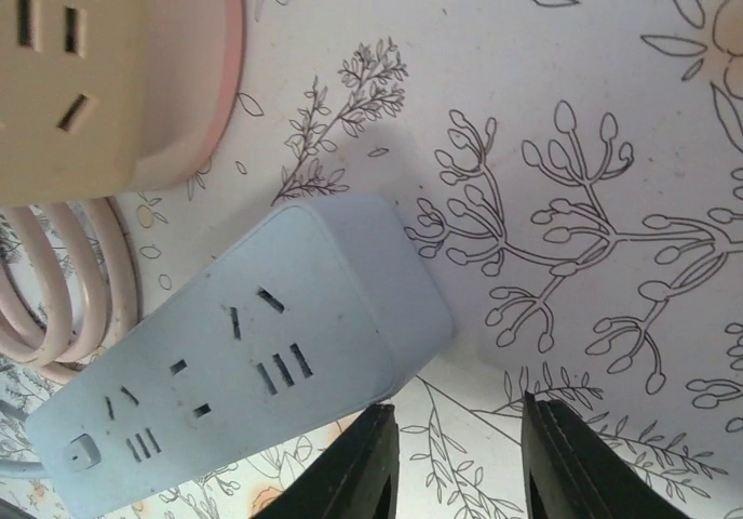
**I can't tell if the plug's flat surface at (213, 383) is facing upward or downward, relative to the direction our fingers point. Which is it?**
up

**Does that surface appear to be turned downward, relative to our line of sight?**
yes

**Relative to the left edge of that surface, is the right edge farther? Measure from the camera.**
no

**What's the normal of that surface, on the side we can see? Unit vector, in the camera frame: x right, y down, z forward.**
(-0.56, 0.23, -0.79)

